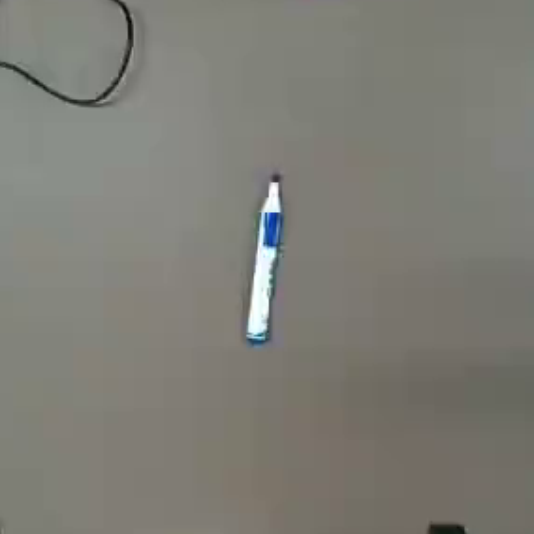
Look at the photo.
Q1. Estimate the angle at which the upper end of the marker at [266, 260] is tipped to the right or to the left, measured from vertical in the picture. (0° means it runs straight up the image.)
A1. right by 7 deg

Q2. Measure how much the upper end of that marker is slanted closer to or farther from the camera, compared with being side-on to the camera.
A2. closer by 4 deg

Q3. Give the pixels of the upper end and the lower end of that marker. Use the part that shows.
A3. [276, 175] and [255, 343]

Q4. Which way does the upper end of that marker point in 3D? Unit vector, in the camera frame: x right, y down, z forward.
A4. [0.13, -0.99, -0.08]

